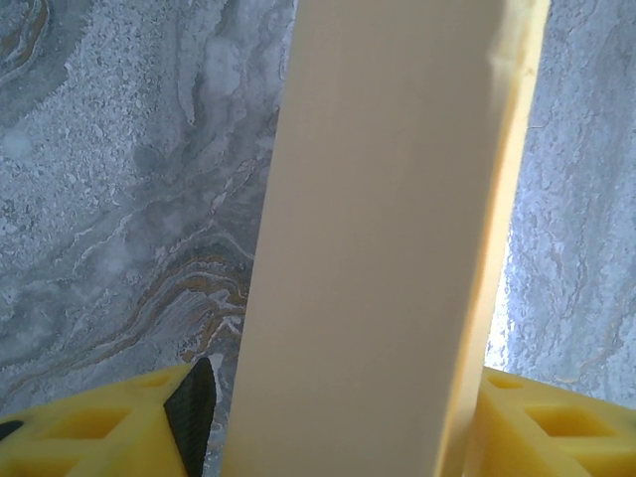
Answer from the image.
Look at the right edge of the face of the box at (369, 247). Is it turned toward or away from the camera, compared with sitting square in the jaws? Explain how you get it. Normal (right, down, forward): (-0.35, 0.01, -0.94)
Line between the fingertips: (1.00, 0.00, -0.03)
Result: Toward the camera
